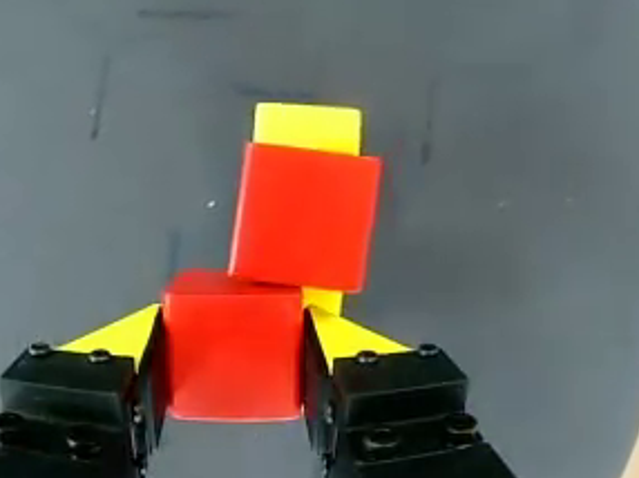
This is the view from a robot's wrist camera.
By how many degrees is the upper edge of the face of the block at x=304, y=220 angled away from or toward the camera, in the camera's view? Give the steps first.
Normal (right, down, forward): x=0.06, y=0.11, z=-0.99
Result: Toward by 4 degrees.

